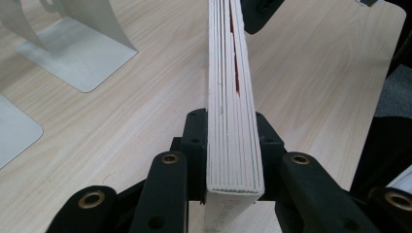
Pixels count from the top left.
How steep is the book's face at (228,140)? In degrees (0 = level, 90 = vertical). 2 degrees
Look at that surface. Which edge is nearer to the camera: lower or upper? The lower edge
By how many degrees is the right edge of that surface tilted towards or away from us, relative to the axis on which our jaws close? 1 degree away from us
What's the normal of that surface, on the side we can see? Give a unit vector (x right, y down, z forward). [0.02, -0.55, -0.83]
